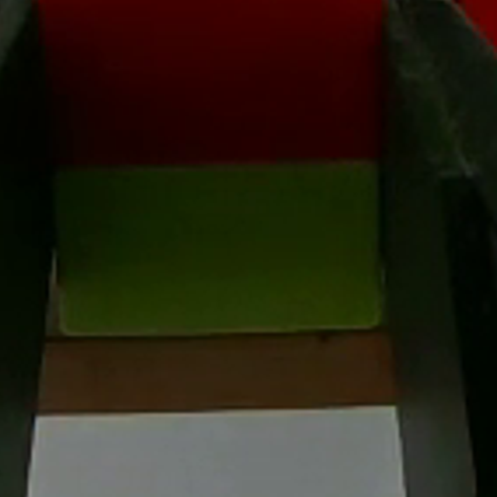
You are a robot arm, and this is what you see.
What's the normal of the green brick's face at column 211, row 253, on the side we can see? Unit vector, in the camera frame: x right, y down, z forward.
x=0.03, y=0.58, z=-0.82

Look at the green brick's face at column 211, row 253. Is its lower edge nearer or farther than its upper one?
Farther.

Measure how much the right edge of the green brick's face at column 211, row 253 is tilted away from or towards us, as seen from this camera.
0 degrees.

